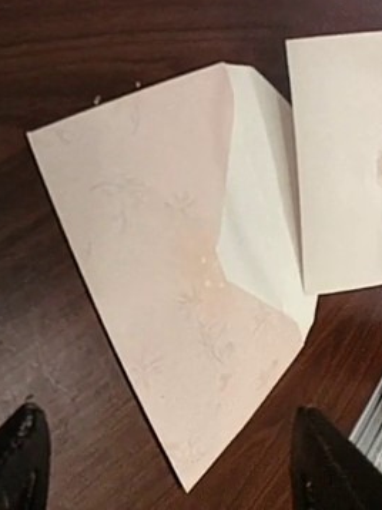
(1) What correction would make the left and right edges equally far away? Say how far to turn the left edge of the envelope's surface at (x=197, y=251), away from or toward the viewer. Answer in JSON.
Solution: {"turn": "away", "degrees": 48}
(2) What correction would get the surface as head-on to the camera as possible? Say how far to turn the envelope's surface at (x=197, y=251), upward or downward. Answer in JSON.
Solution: {"turn": "up", "degrees": 1}
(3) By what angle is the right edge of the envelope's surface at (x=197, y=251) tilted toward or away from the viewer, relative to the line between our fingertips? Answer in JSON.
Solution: {"direction": "away", "degrees": 44}
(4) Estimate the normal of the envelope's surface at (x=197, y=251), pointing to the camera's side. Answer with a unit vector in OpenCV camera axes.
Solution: [0.73, 0.02, -0.68]
